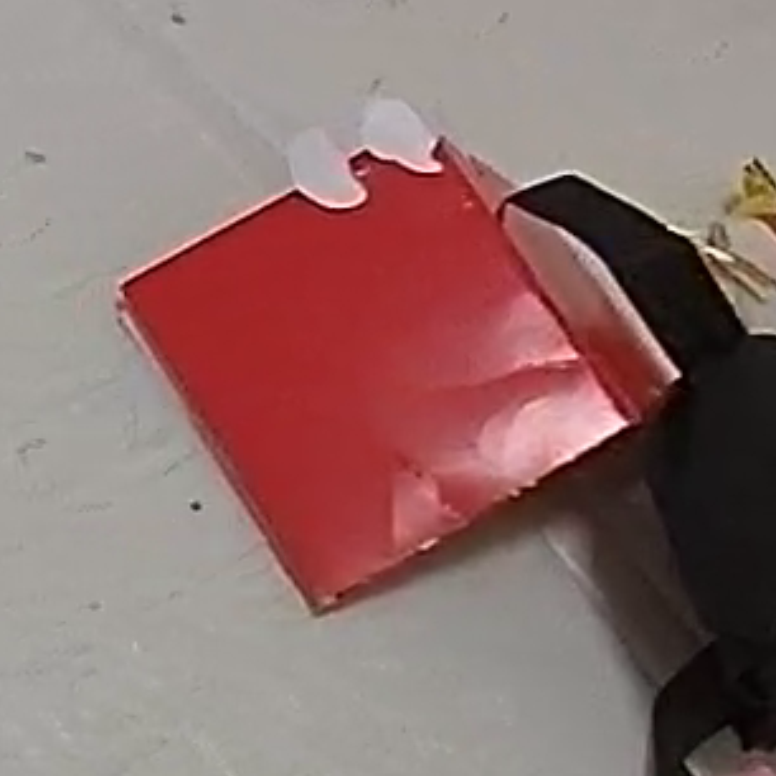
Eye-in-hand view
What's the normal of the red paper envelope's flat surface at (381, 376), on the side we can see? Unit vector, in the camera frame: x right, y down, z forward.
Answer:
x=0.05, y=-0.38, z=-0.93
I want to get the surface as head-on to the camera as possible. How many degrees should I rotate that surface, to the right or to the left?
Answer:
turn it 3 degrees to the left
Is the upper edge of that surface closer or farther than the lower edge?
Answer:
farther
